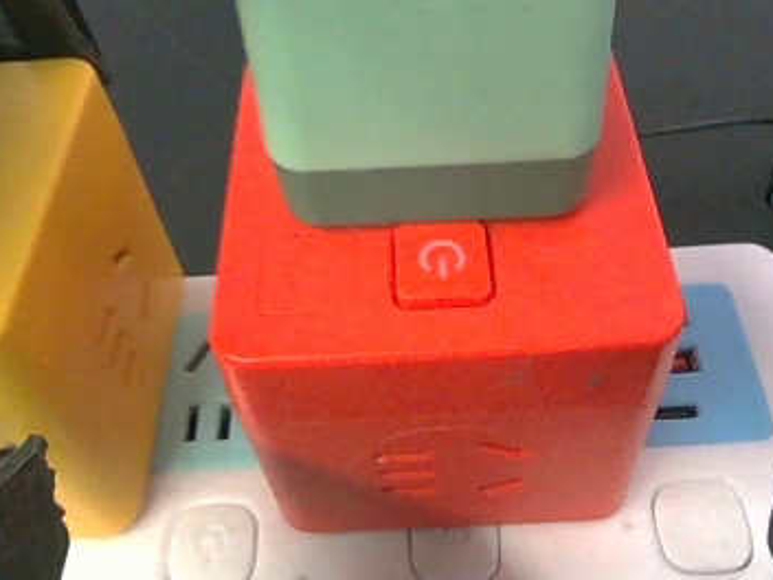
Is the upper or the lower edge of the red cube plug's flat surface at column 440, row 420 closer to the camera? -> the upper edge
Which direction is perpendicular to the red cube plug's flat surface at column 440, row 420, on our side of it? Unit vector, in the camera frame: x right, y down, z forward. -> (0.02, 0.81, -0.58)
